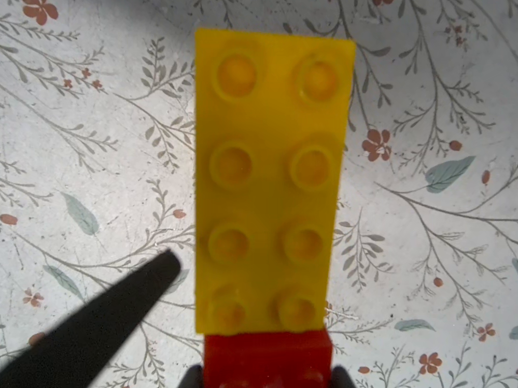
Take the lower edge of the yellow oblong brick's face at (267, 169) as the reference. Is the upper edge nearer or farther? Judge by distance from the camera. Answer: nearer
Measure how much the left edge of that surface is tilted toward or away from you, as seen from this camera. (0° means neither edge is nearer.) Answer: 8° toward
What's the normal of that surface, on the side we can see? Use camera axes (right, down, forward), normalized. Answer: x=0.11, y=0.28, z=-0.95
